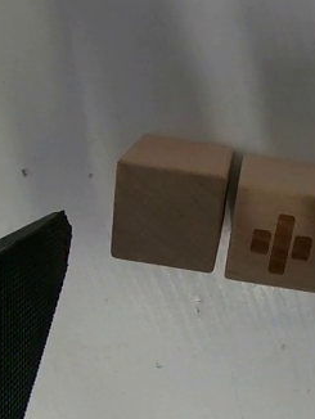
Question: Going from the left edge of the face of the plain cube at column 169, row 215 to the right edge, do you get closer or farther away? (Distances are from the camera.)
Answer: Closer.

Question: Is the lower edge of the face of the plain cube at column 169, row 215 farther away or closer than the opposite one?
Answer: Farther away.

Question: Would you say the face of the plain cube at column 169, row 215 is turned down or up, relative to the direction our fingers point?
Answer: Up.

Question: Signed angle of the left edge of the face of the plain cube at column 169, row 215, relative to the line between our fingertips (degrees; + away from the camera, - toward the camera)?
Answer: 5

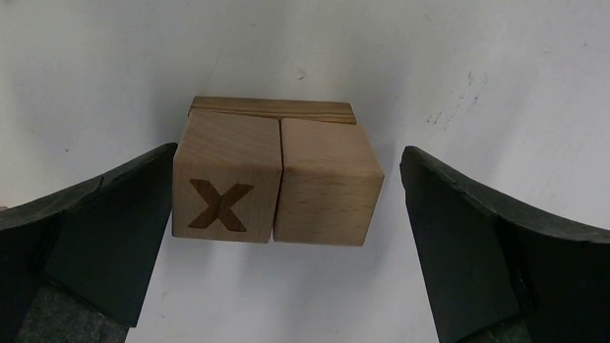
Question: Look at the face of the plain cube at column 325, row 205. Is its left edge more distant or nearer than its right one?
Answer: Nearer.

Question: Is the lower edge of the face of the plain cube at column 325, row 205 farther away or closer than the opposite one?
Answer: Farther away.

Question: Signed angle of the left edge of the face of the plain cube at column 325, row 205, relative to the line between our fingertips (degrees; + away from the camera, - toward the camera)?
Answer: -5

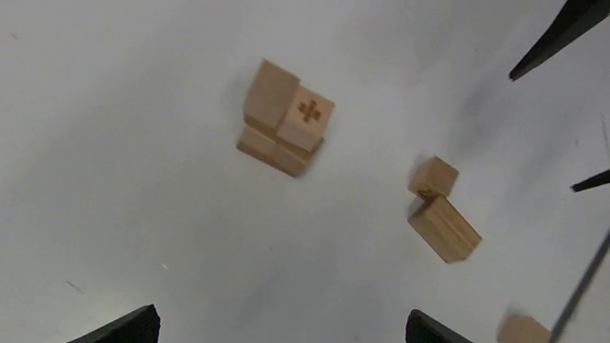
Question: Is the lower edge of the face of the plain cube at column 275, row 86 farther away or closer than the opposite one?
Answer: Closer.

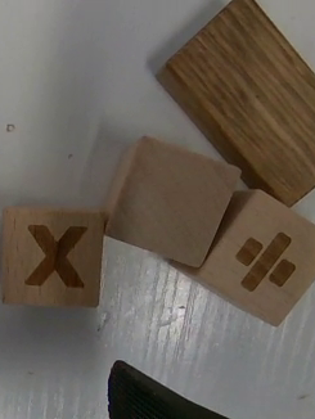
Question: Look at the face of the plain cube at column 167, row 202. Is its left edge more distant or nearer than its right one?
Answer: Nearer.

